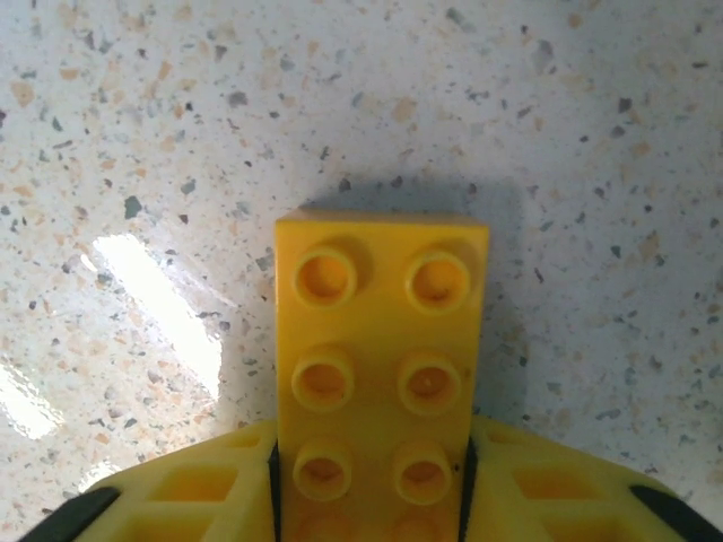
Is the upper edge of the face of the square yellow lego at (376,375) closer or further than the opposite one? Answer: closer
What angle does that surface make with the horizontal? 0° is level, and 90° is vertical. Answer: 0°
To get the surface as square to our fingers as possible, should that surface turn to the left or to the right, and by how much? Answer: turn it to the right by 1°
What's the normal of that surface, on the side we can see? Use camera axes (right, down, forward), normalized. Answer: [-0.03, 0.23, -0.97]
